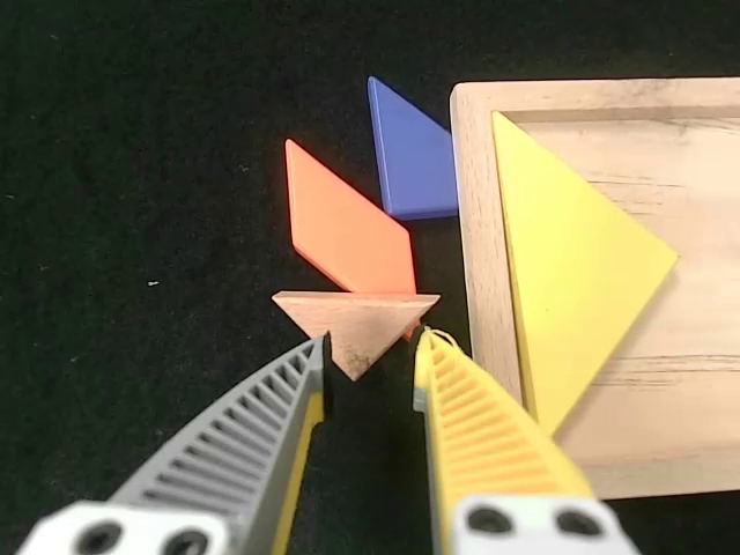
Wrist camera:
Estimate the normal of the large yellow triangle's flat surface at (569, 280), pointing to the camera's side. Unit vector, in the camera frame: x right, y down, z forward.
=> [-0.02, -0.22, -0.98]
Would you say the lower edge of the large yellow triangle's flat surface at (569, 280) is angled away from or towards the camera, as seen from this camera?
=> Towards
